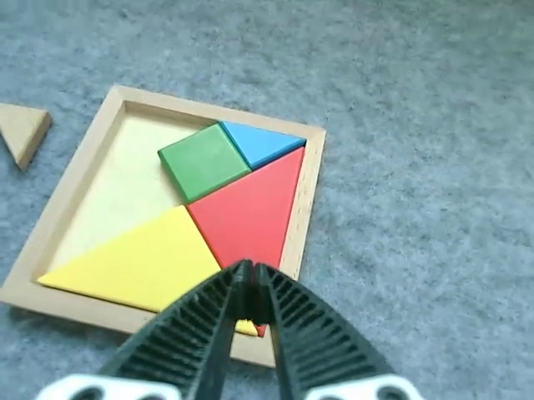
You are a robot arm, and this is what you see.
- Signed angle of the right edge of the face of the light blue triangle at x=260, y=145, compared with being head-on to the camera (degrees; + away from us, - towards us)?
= 3
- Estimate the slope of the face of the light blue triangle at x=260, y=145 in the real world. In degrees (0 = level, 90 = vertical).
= 2°
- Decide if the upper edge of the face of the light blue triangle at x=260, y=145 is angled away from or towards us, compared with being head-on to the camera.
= Away
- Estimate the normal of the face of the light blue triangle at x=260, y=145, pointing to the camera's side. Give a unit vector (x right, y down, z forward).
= [0.06, -0.48, -0.88]
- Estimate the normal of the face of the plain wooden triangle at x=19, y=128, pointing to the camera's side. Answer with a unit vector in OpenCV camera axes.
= [0.07, -0.46, -0.88]
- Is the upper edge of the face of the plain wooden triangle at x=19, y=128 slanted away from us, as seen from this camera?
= Yes
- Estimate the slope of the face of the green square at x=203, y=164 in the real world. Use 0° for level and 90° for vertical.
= 1°
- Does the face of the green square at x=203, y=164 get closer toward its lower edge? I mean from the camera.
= Yes
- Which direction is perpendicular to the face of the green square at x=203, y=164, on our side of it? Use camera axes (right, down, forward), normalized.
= [0.04, -0.46, -0.88]
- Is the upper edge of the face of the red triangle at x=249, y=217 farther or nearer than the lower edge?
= Farther
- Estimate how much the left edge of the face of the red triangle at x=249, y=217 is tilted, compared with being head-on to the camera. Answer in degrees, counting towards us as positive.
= 1
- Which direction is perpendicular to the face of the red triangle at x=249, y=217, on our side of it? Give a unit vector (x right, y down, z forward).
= [0.05, -0.45, -0.89]
